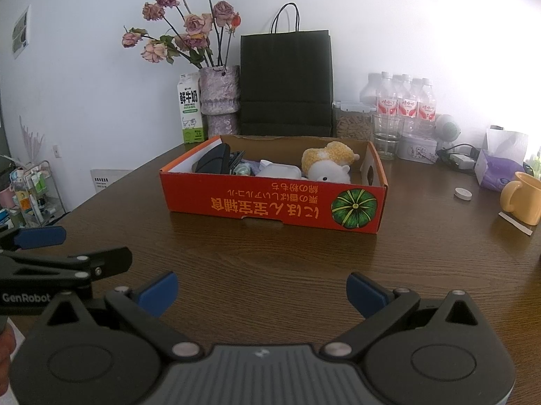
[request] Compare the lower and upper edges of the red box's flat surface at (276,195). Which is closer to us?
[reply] the upper edge
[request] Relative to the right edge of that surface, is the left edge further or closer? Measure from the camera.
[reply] further
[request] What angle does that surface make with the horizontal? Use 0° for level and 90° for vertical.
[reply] 88 degrees
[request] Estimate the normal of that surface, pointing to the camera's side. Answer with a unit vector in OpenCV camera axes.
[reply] (-0.25, 0.50, -0.83)
